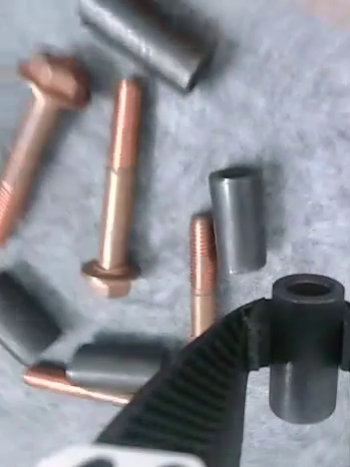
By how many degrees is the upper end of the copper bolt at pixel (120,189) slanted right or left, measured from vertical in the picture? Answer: 6 deg right
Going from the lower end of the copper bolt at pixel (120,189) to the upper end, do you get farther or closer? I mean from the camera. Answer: closer
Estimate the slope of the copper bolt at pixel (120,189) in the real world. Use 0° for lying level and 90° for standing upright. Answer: 4 deg
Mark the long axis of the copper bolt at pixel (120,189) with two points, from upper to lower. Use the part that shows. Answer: (131,78) and (108,297)
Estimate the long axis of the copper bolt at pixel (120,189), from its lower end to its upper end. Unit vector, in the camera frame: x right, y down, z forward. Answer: (0.13, -0.93, -0.35)
